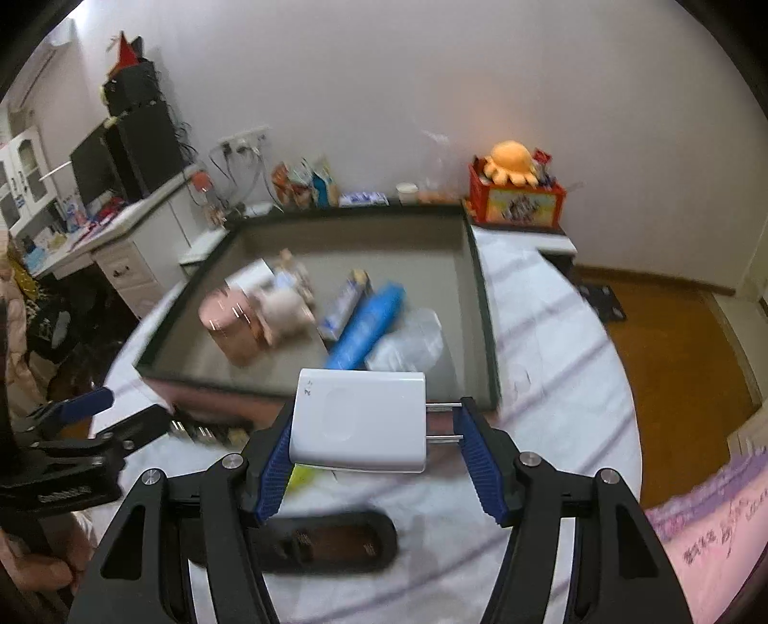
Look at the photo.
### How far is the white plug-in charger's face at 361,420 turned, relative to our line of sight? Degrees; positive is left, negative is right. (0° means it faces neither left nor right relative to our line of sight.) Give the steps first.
Normal (right, down, forward): x=0.08, y=-0.60, z=-0.79
Result: -1

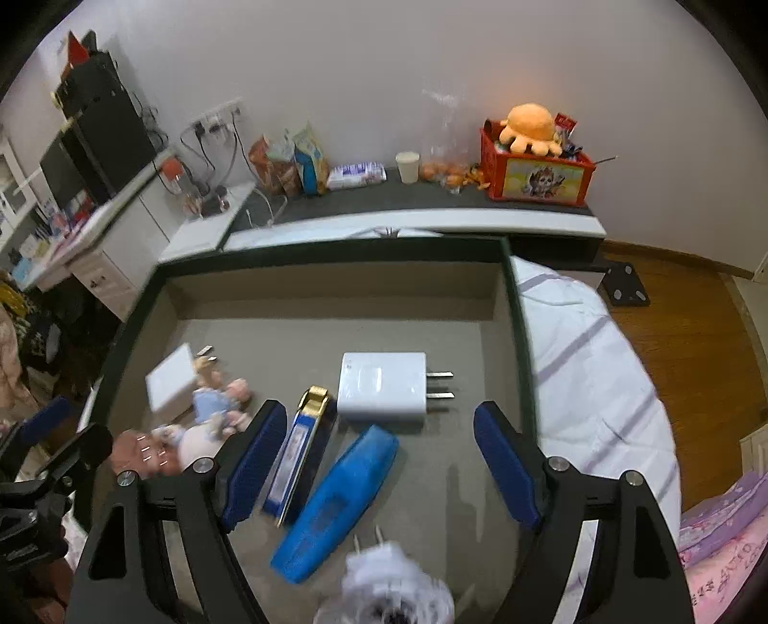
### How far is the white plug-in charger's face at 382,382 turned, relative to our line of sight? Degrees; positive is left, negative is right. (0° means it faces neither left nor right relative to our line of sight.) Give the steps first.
Normal (right, down, forward): x=-0.10, y=-0.57, z=-0.82
Result: 6

